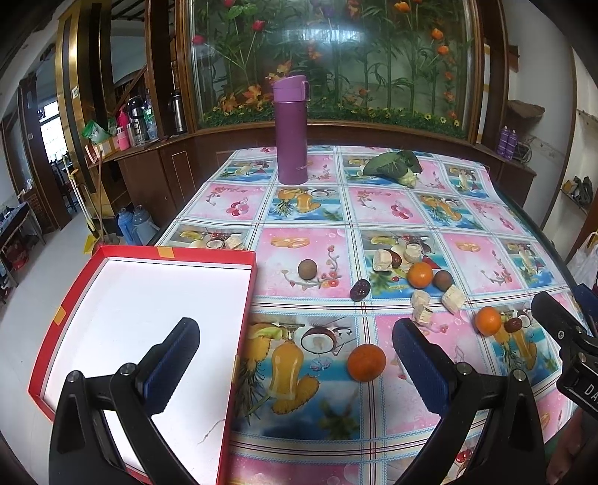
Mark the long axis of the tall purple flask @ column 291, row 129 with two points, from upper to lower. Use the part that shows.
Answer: column 288, row 75 and column 293, row 185
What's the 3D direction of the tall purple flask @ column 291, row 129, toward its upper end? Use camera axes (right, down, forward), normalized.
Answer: [-0.03, -0.76, -0.65]
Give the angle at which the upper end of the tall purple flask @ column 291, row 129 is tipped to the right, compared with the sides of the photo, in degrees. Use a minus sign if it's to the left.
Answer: -3
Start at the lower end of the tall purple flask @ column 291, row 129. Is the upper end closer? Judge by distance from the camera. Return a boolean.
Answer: True
